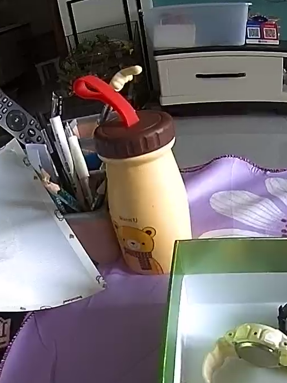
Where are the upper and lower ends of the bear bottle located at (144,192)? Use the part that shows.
(132,111) and (158,274)
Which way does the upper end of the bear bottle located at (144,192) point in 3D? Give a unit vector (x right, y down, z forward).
x=-0.15, y=-0.89, z=-0.44
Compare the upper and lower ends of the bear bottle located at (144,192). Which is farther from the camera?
Lower
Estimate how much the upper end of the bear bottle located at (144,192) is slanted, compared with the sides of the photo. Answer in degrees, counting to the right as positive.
-9
